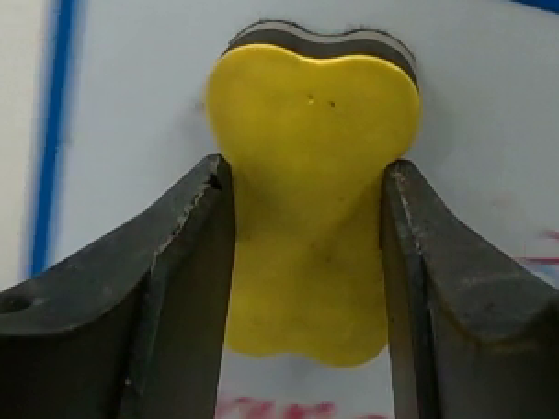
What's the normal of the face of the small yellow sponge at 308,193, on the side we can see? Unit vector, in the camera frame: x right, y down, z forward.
(-0.14, 0.45, -0.88)

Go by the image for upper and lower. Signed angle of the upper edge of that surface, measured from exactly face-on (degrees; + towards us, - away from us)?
26

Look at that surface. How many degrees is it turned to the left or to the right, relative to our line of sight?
left by 7 degrees

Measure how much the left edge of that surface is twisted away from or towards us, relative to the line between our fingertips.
away by 3 degrees

